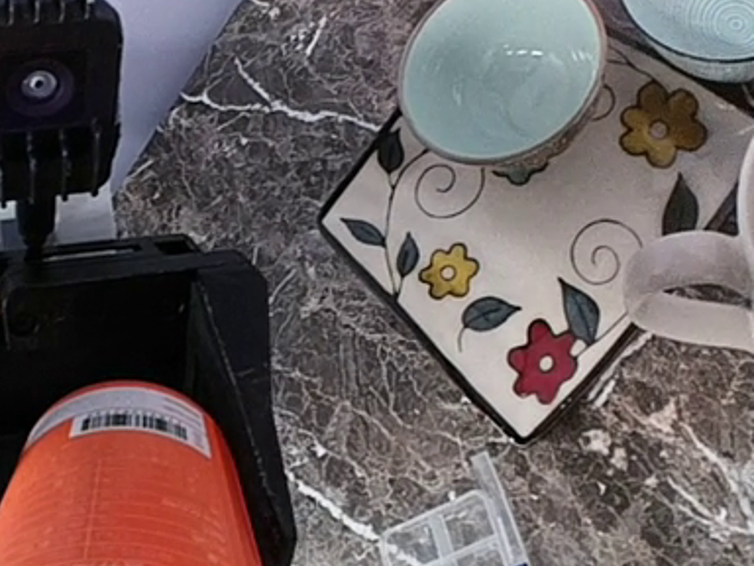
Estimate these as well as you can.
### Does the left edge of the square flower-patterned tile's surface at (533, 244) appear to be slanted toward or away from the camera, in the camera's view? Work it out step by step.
Normal (right, down, forward): [-0.49, -0.35, -0.80]
Result: Away

